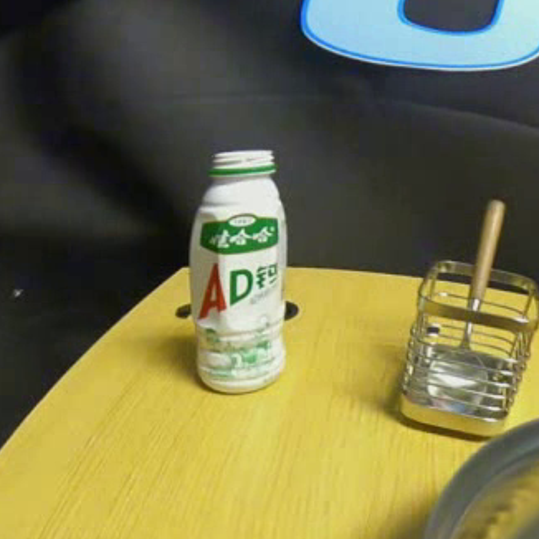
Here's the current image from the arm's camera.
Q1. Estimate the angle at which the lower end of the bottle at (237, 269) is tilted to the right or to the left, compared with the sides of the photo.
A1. Left by 1 degree

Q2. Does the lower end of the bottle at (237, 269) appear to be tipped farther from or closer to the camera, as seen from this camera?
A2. Farther

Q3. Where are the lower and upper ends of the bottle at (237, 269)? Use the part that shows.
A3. (241, 394) and (244, 150)

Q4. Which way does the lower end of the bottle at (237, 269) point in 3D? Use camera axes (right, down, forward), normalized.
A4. [0.01, 0.98, 0.20]

